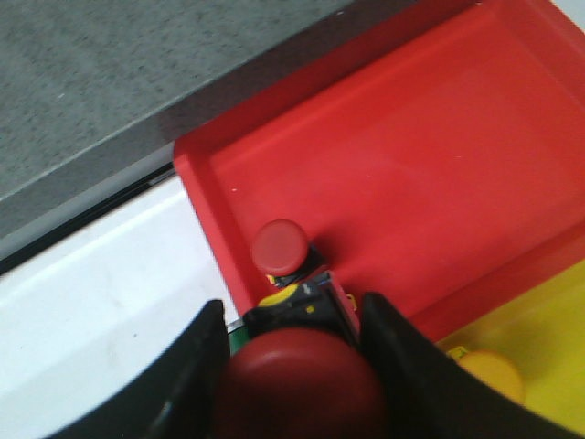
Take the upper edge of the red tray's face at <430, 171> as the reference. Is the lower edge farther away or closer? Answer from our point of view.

closer

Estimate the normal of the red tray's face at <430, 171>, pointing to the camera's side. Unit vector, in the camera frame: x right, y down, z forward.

(-0.22, -0.32, -0.92)

